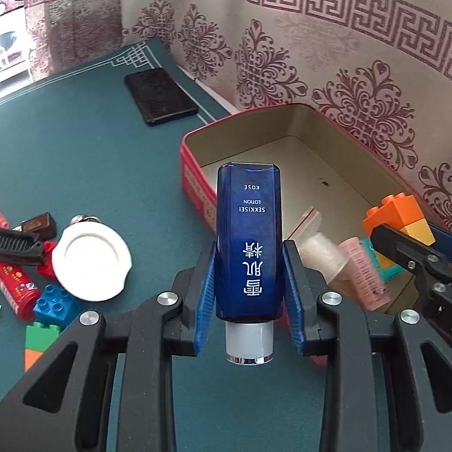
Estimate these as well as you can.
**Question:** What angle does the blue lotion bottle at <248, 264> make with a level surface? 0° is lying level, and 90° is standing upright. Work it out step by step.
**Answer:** Ends: upper <249, 162>; lower <247, 364>
Axis, lower to upper (right, down, forward): x=0.02, y=-1.00, z=0.06
Up: x=0.08, y=-0.53, z=-0.85
Result: 28°

